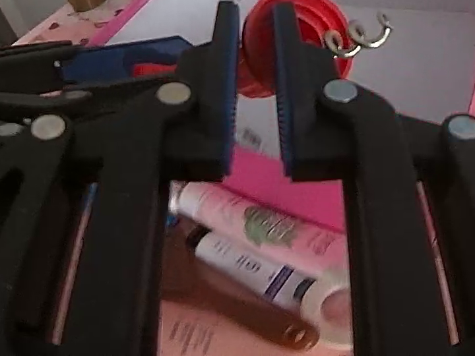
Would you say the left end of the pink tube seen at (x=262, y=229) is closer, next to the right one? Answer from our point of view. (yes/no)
no
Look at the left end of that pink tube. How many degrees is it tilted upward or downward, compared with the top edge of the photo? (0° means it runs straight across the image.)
23 deg up
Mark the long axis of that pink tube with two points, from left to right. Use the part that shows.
(x=176, y=186) and (x=352, y=262)
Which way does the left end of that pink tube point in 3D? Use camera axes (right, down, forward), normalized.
(-0.81, -0.39, 0.44)
